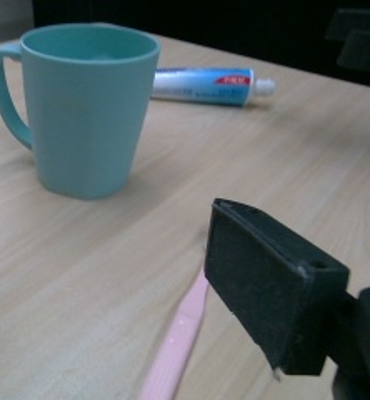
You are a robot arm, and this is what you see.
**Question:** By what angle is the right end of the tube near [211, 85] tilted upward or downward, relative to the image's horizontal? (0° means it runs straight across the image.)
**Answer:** down by 2°

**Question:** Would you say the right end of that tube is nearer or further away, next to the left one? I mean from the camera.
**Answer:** further away

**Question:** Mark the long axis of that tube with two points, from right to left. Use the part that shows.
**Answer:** [274, 88] and [154, 83]

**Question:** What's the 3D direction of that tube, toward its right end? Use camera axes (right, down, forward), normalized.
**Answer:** x=0.99, y=0.11, z=0.13

